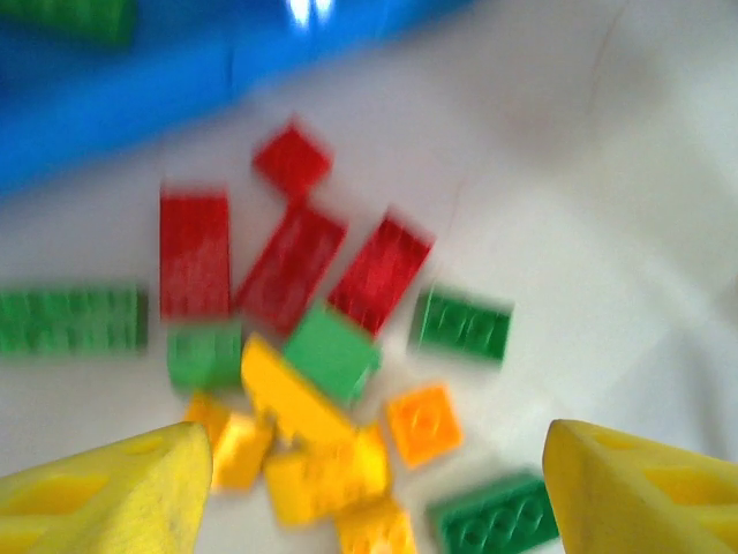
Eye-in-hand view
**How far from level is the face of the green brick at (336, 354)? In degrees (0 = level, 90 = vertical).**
1 deg

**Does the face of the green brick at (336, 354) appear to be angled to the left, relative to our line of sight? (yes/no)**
no

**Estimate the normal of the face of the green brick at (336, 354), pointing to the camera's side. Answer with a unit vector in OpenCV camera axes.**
(0.22, -0.15, -0.96)

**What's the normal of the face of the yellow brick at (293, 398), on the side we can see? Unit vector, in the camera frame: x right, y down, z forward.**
(0.20, -0.13, -0.97)

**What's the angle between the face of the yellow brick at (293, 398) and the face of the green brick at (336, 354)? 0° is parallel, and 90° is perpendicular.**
2 deg

